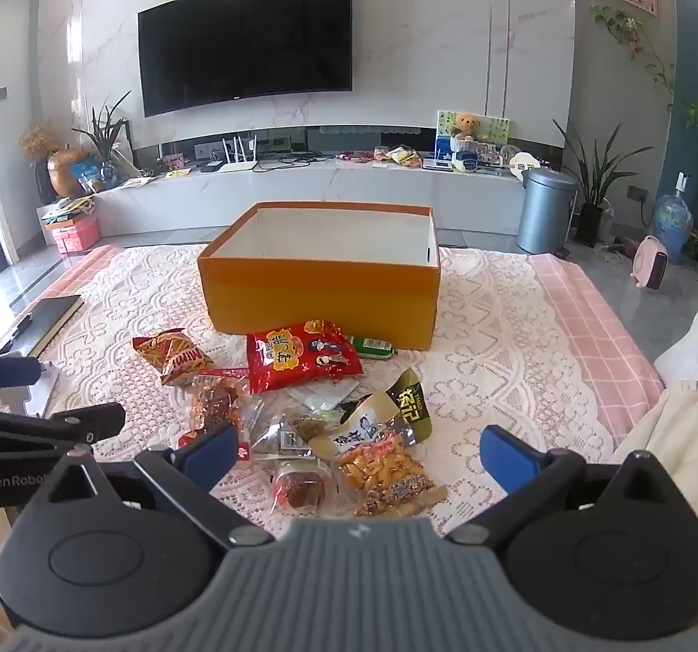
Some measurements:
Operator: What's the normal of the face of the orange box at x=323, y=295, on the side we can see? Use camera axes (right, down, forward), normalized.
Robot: [-0.16, 0.59, -0.79]
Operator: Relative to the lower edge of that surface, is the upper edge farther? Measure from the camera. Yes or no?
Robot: No.
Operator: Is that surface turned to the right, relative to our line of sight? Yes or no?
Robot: No.
